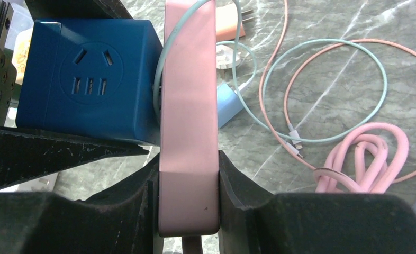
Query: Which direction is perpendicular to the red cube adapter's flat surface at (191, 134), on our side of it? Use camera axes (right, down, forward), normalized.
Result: x=0.04, y=-0.20, z=-0.98
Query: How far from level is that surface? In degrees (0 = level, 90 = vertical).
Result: 22 degrees
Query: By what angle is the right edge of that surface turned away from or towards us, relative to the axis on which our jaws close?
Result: away by 1 degree
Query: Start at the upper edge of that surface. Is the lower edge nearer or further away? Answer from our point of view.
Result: nearer
